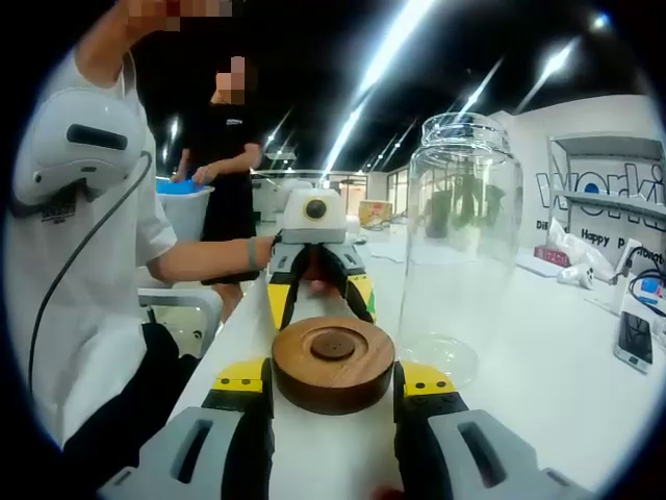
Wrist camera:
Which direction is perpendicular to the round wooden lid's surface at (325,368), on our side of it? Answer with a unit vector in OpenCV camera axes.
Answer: [0.00, -0.95, -0.31]
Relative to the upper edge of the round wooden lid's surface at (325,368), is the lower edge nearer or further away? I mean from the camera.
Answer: nearer
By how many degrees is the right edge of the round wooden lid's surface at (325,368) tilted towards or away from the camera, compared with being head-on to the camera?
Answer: 2 degrees towards the camera
